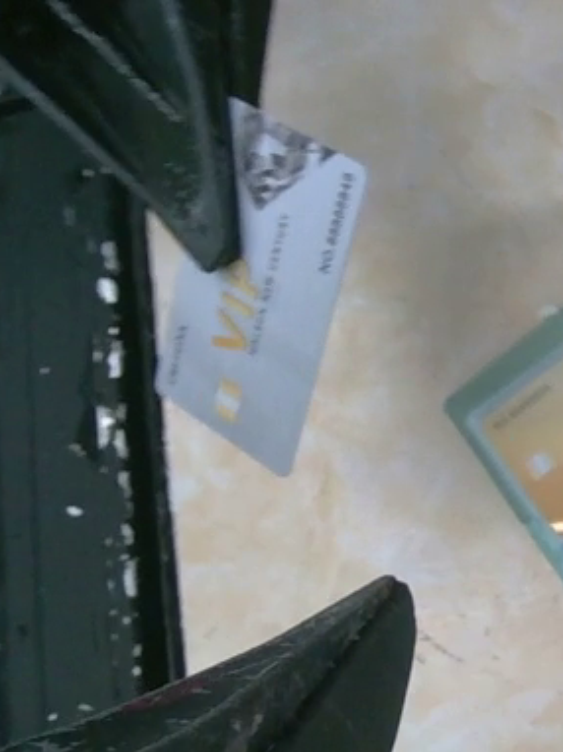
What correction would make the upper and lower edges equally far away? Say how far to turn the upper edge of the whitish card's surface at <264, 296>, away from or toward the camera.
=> Turn it away from the camera by 3 degrees.
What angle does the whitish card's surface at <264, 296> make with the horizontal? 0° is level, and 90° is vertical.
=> 28 degrees.
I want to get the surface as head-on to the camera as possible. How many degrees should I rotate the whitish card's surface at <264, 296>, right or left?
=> Turn it right by 48 degrees.
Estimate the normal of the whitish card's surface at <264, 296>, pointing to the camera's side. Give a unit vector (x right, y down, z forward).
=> (-0.73, 0.10, -0.67)
